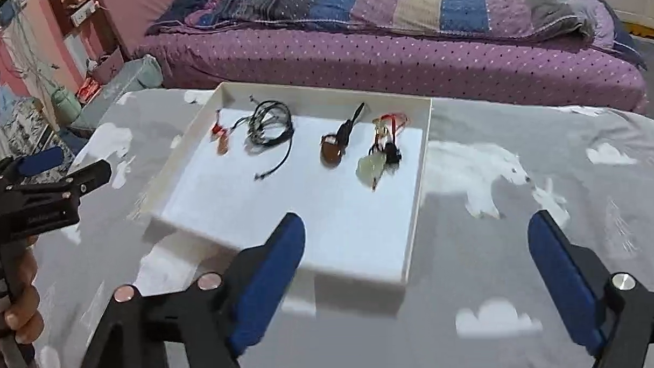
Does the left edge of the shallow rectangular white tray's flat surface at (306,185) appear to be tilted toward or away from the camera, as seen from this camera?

away from the camera

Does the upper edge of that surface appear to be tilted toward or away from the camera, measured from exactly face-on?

away from the camera

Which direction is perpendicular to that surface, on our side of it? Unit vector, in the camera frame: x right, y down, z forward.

(-0.20, -0.54, -0.82)

